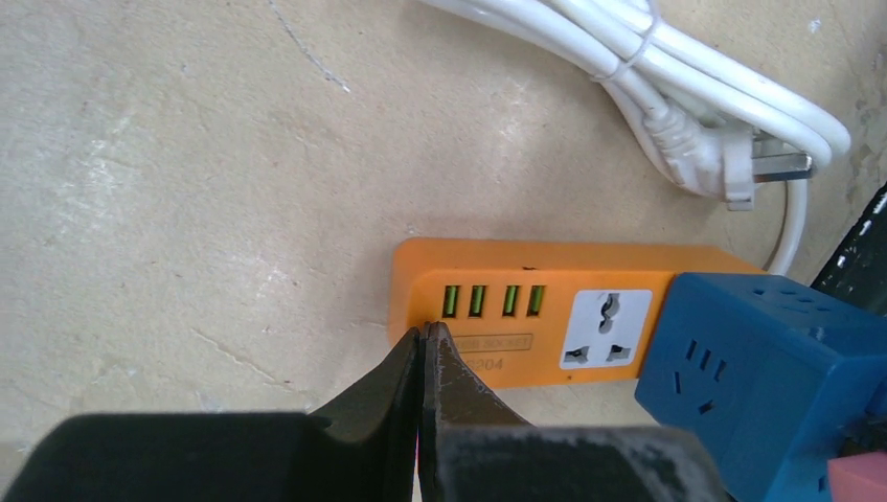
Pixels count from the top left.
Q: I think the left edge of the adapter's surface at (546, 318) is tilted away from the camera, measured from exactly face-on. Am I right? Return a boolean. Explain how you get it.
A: Normal (right, down, forward): (0.23, 0.32, -0.92)
Result: false
